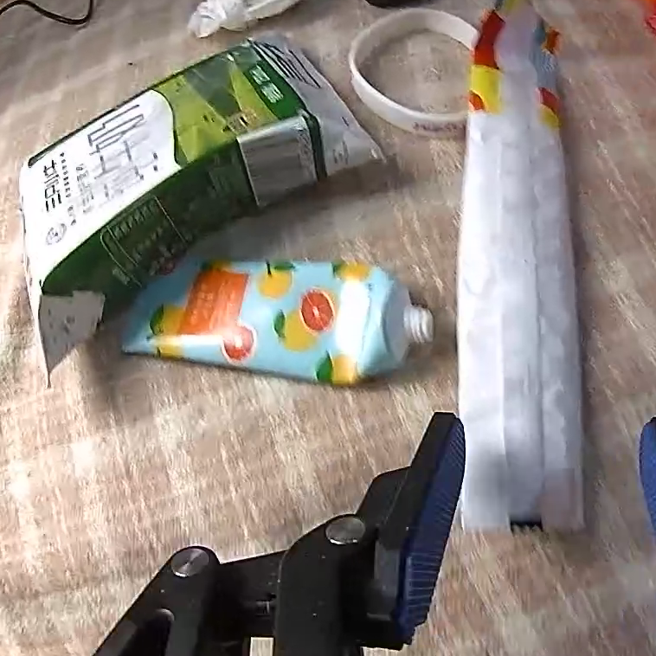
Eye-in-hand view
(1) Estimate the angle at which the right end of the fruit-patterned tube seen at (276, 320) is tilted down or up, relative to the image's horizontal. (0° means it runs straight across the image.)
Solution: 2 degrees down
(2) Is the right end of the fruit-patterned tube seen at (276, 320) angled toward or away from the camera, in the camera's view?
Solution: toward the camera
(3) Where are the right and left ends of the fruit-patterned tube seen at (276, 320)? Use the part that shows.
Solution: (432, 324) and (123, 313)
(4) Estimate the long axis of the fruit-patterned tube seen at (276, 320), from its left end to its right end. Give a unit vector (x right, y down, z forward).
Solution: [0.95, 0.03, -0.32]
